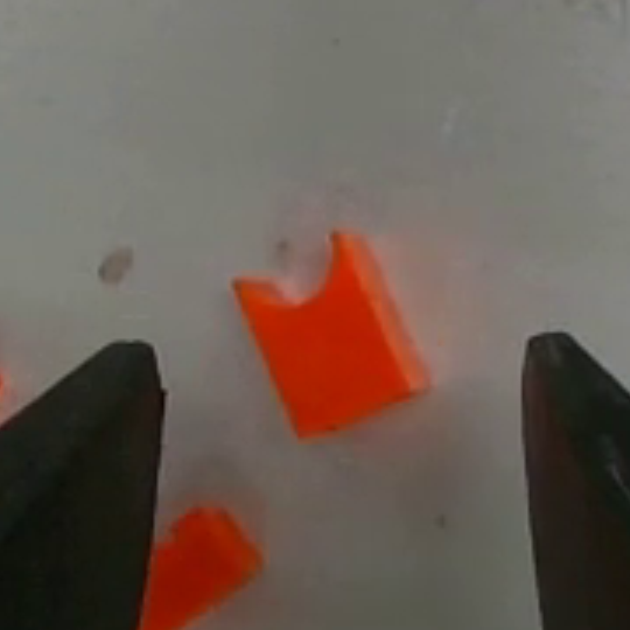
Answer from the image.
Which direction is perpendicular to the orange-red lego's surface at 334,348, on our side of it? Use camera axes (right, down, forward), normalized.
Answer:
[-0.34, -0.02, -0.94]
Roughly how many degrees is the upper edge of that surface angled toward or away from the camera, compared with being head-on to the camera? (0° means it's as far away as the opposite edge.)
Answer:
0 degrees
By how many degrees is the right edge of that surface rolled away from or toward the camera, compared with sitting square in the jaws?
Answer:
toward by 16 degrees
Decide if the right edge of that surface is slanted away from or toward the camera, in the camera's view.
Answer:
toward
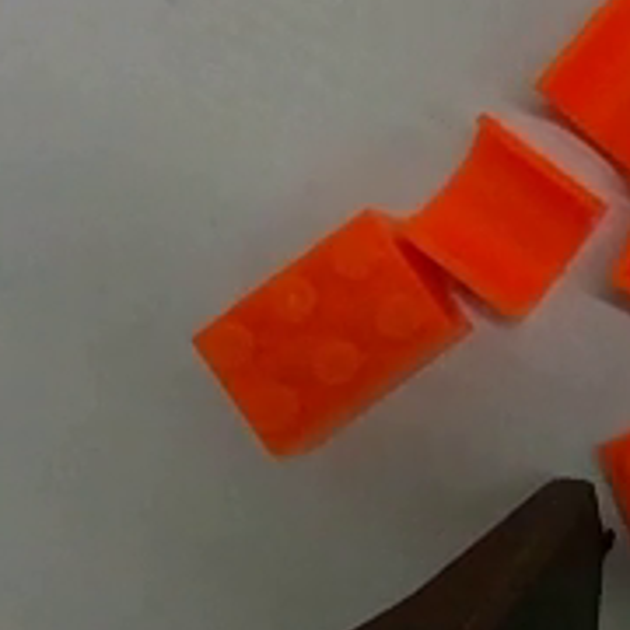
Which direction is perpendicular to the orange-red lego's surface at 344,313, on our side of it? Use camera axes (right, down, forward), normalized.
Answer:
[-0.32, -0.01, -0.95]
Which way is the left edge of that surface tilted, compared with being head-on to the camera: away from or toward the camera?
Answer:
away
